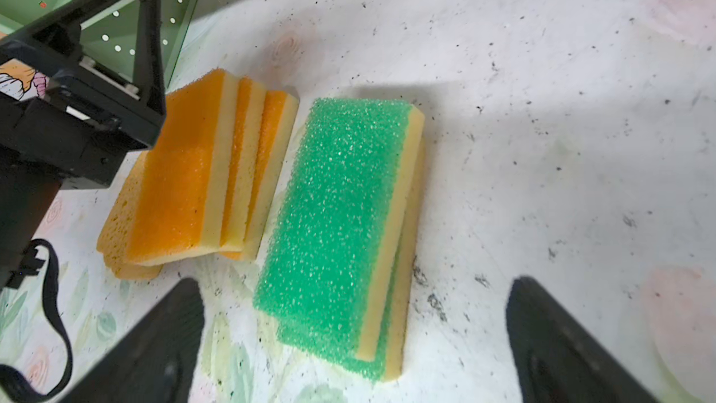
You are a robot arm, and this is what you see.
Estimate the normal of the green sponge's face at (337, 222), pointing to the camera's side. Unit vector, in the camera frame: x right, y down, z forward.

x=-0.53, y=-0.22, z=-0.82

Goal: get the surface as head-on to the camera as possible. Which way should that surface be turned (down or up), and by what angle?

turn it down by 13 deg

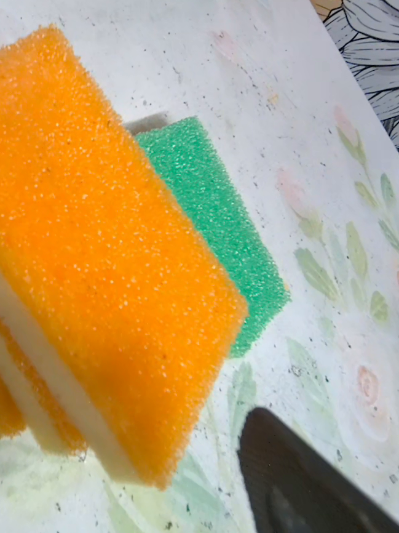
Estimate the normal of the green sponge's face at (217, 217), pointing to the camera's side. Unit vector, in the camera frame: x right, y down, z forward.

x=0.75, y=-0.25, z=-0.61

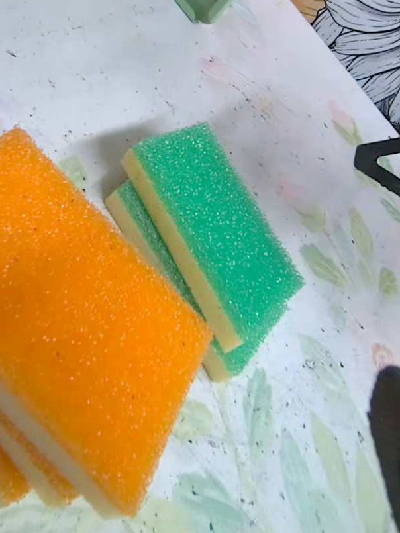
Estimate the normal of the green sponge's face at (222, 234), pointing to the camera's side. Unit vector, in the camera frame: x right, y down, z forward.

x=0.60, y=-0.37, z=-0.72

